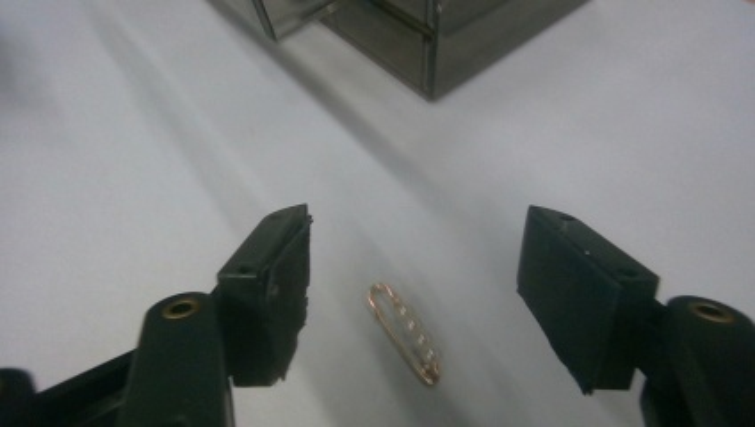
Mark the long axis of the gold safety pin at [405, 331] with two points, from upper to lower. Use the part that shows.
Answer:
[373, 285] and [439, 380]
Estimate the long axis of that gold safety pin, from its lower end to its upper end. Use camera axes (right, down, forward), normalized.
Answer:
(-0.55, -0.69, 0.47)
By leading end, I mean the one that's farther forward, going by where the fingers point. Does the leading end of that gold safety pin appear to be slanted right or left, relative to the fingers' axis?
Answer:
Left
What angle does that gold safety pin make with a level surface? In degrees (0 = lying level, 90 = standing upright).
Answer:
0°
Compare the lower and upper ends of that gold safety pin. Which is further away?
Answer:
The upper end
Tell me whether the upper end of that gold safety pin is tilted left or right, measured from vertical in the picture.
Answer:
Left
